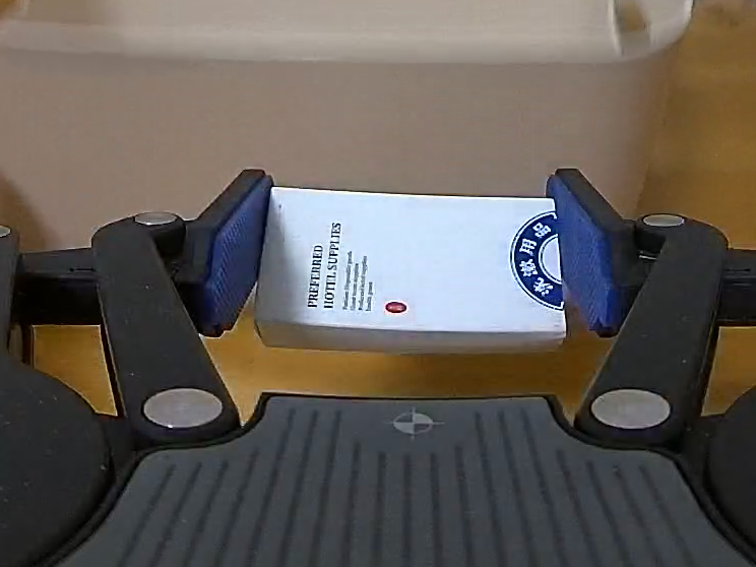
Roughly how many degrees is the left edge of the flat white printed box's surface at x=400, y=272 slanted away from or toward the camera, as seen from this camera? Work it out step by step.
Normal (right, down, forward): x=0.03, y=-0.27, z=-0.96
Result: 3 degrees toward
